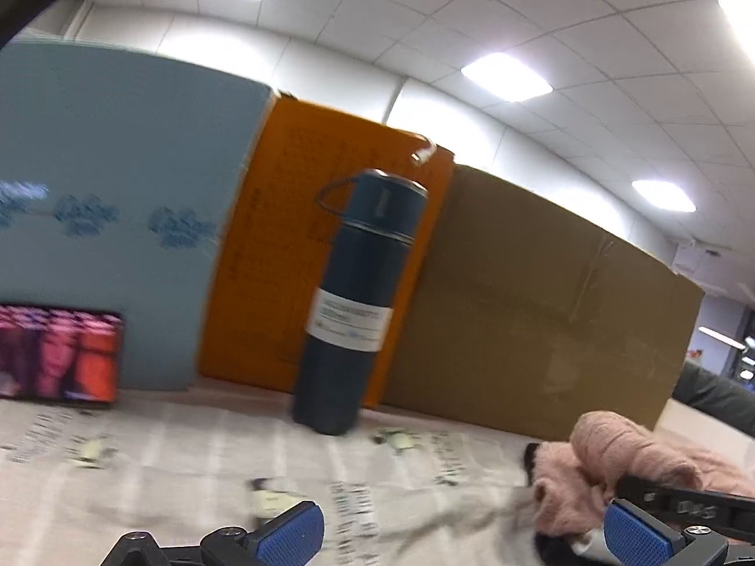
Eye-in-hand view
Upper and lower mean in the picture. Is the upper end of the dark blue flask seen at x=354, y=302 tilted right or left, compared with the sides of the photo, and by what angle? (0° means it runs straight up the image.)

Right by 17 deg

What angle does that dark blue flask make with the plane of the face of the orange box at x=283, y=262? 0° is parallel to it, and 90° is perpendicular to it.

1 deg

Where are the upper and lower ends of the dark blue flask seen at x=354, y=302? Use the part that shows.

x=398, y=175 and x=319, y=432

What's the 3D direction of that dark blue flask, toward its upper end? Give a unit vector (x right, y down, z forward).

(0.30, -0.95, -0.07)

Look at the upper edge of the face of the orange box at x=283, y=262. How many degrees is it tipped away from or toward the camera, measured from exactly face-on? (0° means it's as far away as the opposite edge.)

Toward the camera by 5 deg

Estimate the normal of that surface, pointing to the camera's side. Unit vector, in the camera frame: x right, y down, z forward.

(0.16, 0.15, -0.98)

